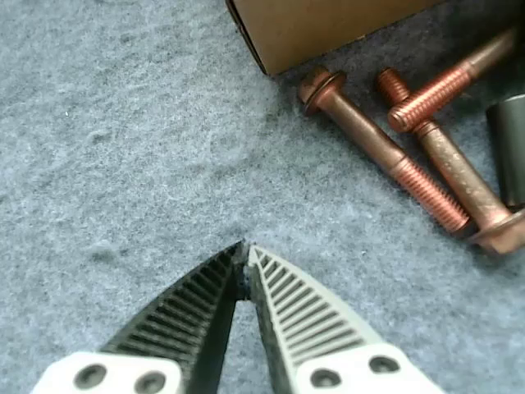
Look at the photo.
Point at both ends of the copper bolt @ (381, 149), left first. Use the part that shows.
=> (306, 77) and (463, 227)
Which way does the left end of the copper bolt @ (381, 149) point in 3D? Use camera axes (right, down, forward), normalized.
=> x=-0.66, y=-0.72, z=0.19
